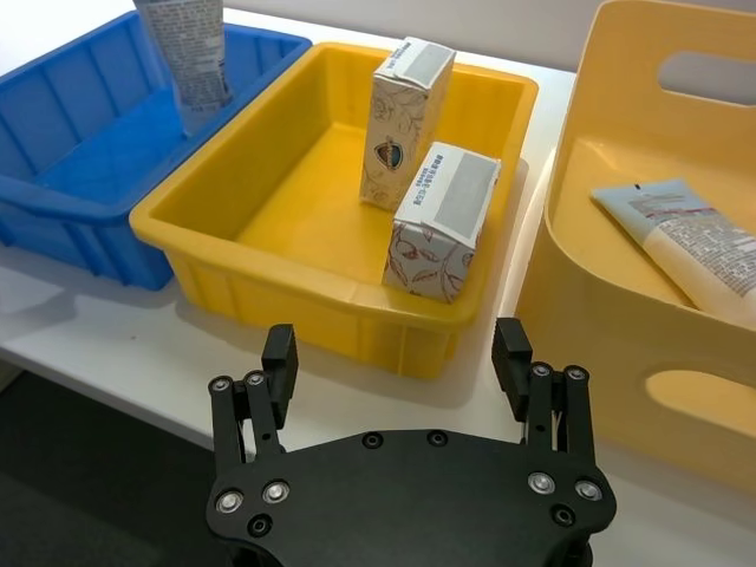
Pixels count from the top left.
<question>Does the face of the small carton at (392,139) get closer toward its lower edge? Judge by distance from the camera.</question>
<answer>No.</answer>
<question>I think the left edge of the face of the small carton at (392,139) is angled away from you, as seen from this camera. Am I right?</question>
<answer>Yes.</answer>
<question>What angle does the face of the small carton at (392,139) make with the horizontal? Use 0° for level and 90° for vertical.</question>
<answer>89 deg.</answer>
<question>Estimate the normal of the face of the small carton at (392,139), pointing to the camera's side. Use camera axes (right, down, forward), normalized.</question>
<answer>(-0.31, 0.75, -0.59)</answer>
